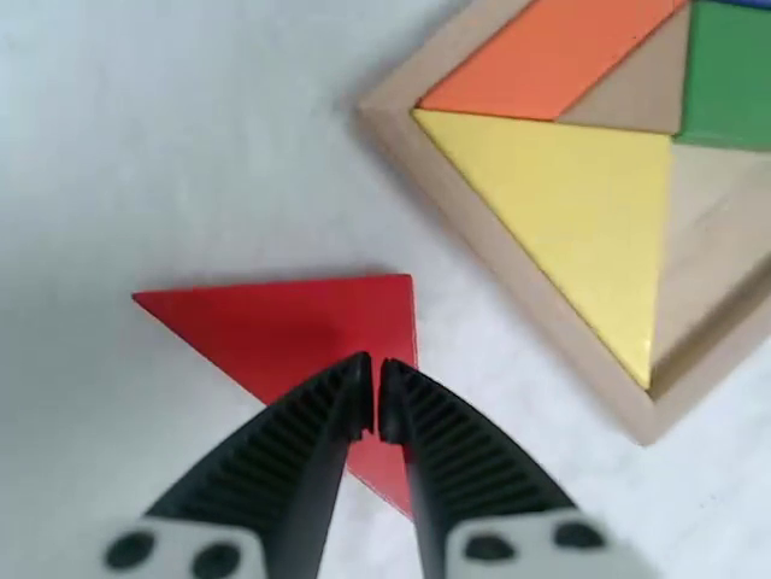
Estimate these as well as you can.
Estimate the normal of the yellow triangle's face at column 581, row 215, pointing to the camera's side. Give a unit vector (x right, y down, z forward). (0.12, 0.10, -0.99)
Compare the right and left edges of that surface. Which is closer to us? left
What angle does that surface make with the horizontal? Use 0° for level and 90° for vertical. 0°
